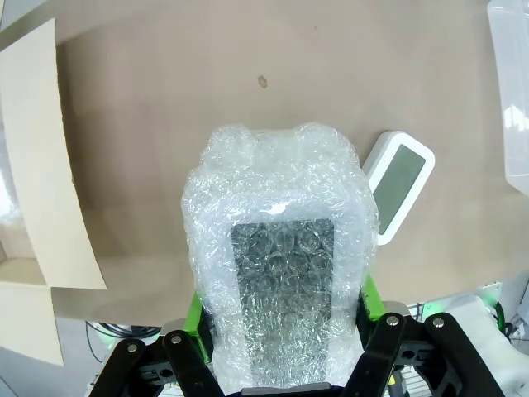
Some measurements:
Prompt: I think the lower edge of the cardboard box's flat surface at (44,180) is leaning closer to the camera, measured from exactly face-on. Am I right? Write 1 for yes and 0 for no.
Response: 0

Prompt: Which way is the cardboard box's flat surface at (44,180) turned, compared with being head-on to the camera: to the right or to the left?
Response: To the left.

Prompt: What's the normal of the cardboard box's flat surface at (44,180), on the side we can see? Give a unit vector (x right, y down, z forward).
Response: x=-0.07, y=0.27, z=-0.96

